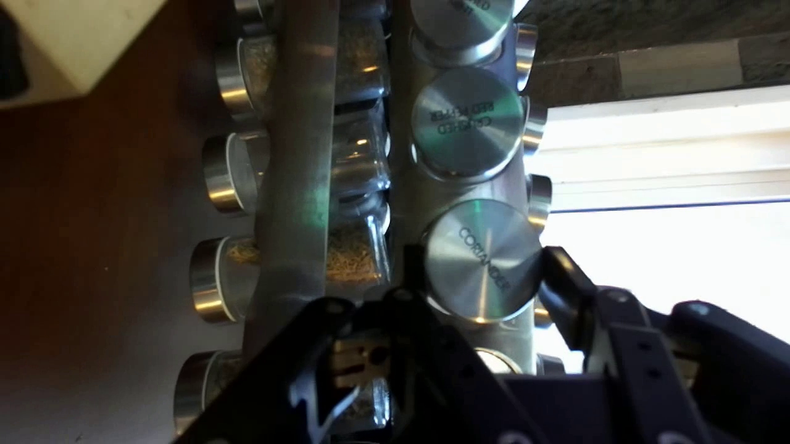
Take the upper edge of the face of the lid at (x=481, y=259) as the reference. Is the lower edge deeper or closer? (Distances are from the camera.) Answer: closer
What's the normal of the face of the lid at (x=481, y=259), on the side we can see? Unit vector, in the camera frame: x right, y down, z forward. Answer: x=-0.02, y=-0.24, z=-0.97
